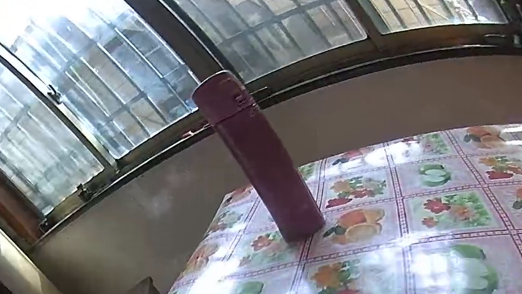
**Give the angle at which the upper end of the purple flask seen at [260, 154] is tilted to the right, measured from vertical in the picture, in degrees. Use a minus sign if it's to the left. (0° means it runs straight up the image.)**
-34

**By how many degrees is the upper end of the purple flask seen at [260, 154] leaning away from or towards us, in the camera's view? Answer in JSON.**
{"direction": "towards", "degrees": 13}

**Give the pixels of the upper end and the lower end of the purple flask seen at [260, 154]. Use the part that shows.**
[203, 80] and [309, 235]

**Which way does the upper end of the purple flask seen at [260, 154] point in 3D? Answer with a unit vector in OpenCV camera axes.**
x=-0.50, y=-0.84, z=-0.19

